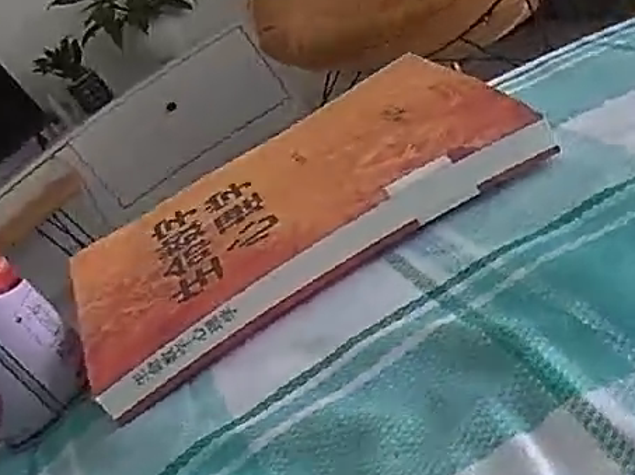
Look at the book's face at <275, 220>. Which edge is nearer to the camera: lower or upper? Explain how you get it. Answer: Normal (right, down, forward): (-0.49, -0.75, -0.45)
Result: lower
